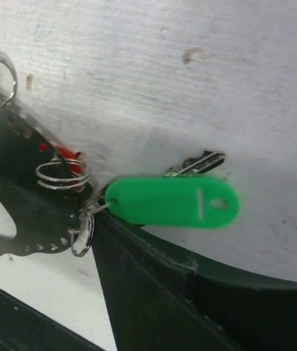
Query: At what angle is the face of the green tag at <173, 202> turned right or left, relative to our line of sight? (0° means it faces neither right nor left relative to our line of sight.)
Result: left by 7°
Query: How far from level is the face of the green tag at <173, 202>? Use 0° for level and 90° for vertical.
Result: 3°
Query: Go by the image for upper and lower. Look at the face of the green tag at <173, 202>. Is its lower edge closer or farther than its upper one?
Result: farther
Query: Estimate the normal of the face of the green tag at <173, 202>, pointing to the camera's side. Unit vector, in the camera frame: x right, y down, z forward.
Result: (-0.16, 0.44, -0.88)
